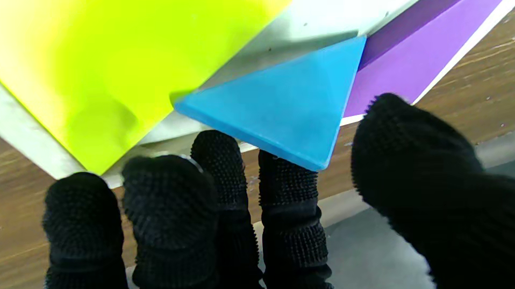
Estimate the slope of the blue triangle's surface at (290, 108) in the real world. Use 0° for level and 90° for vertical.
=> 63°
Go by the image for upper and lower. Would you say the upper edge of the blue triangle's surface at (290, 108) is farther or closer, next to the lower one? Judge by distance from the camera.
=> Farther
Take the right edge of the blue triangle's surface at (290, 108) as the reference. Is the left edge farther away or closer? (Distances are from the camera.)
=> Closer
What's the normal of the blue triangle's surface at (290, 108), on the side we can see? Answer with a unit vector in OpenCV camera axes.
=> [0.40, -0.07, -0.92]
